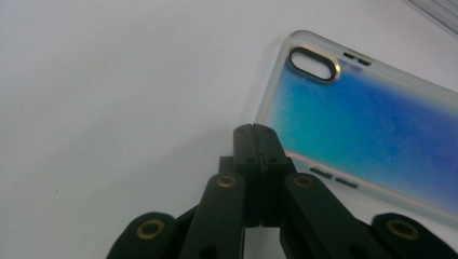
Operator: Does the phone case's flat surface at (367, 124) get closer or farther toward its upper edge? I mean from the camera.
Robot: Farther.
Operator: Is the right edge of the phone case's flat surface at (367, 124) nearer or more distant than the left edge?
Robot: More distant.
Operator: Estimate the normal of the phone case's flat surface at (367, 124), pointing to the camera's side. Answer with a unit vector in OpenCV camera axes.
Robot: [0.11, -0.32, -0.94]
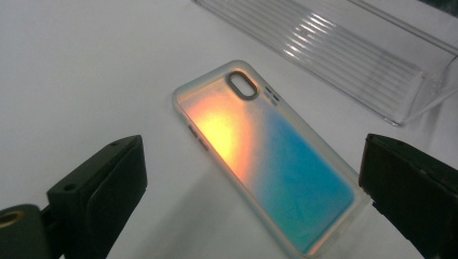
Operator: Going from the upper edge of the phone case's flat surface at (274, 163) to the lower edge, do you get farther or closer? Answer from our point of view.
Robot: Closer.
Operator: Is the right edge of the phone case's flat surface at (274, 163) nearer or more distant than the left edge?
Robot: More distant.
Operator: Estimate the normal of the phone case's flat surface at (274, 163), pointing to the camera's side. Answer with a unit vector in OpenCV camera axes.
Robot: [0.13, -0.50, -0.86]
